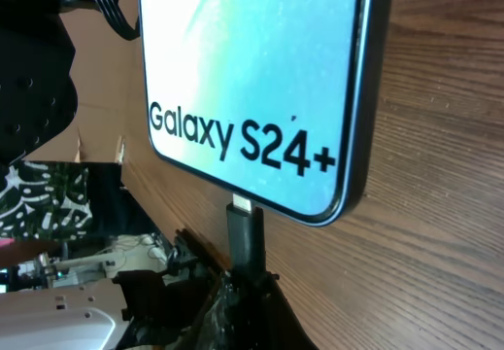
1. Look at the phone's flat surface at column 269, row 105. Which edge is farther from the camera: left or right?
Left
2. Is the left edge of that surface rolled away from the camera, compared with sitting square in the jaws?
Yes
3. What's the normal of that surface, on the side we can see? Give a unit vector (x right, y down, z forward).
[-0.72, 0.14, -0.68]
